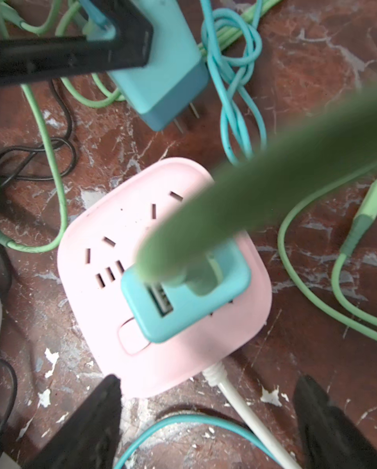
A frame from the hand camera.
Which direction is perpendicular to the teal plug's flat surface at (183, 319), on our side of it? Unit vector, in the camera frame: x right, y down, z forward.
[-0.23, -0.07, -0.97]
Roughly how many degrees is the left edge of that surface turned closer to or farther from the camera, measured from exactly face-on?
14 deg farther
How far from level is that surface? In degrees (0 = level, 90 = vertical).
2 deg
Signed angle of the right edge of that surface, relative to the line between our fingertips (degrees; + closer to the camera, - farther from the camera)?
10
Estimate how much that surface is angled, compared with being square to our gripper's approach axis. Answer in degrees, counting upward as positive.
30
